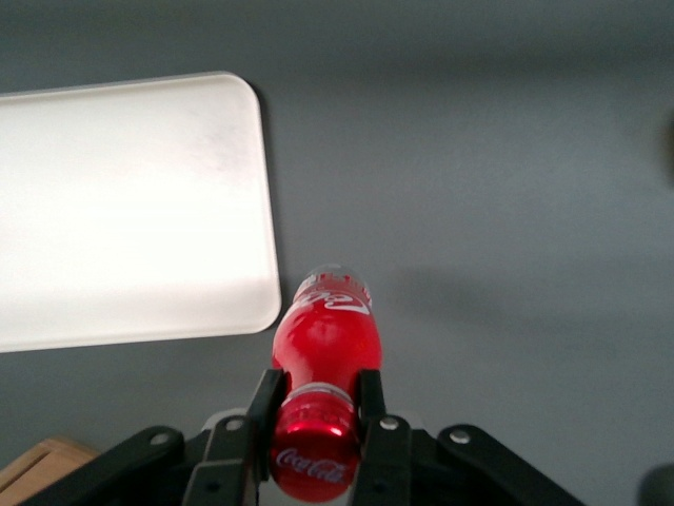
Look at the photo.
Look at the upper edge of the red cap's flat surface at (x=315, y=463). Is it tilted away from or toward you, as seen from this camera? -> toward
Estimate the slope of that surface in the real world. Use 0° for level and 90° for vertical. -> 11°
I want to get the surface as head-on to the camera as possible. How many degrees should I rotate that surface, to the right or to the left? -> turn it 4° right
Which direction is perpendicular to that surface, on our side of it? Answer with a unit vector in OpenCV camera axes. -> [-0.01, 0.32, -0.95]
